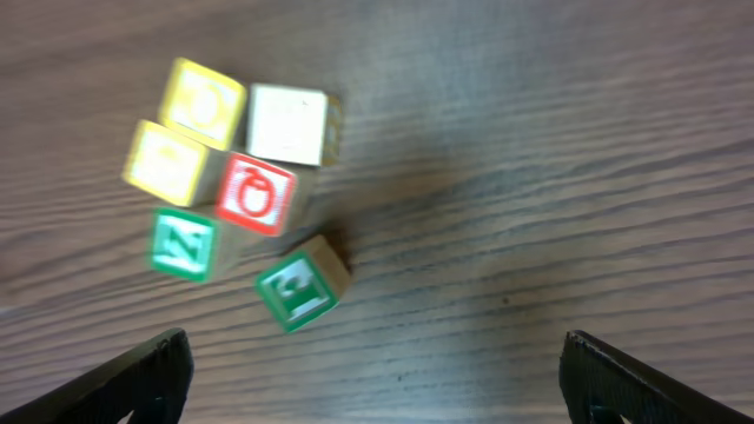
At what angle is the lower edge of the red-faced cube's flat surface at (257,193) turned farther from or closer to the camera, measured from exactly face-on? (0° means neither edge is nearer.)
farther by 7°
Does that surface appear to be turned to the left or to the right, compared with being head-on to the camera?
left
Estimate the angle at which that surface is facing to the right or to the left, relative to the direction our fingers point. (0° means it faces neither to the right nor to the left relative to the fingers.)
left by 6°
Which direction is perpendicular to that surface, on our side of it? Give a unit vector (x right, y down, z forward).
[-0.09, 0.16, -0.98]
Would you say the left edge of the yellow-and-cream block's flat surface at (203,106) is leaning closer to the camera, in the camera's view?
no
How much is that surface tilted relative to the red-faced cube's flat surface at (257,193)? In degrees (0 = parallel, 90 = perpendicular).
2°
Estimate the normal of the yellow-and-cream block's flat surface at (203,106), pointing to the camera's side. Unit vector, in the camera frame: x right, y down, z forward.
[-0.12, 0.15, -0.98]
